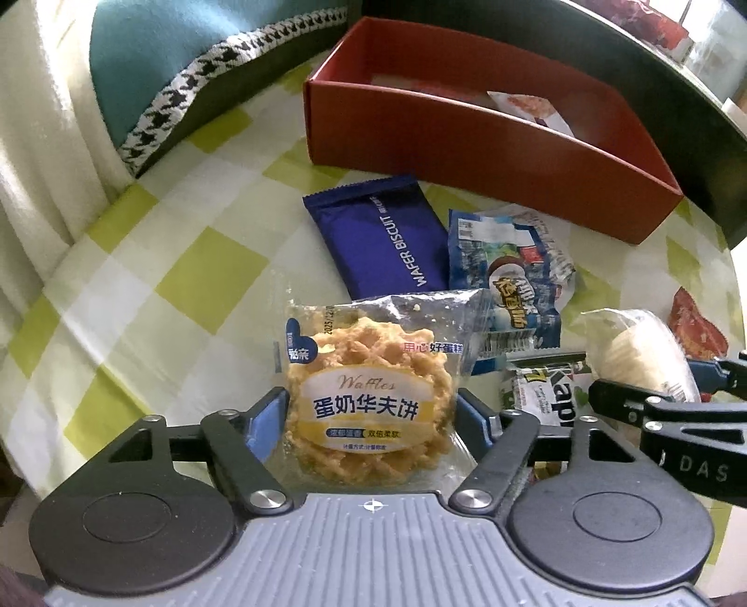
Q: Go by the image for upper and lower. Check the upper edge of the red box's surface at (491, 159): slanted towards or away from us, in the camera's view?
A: Towards
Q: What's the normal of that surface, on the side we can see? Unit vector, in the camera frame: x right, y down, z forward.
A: x=-0.17, y=0.86, z=-0.48
